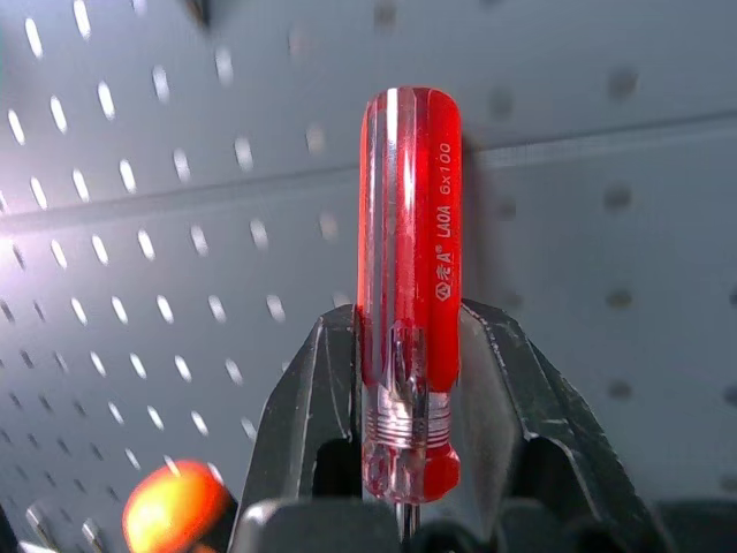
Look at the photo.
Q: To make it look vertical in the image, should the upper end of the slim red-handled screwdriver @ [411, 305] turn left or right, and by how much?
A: 0 deg
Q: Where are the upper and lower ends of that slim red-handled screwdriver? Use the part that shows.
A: [410, 86] and [411, 536]
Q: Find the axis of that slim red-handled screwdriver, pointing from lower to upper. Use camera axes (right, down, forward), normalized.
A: [0.00, -1.00, 0.01]
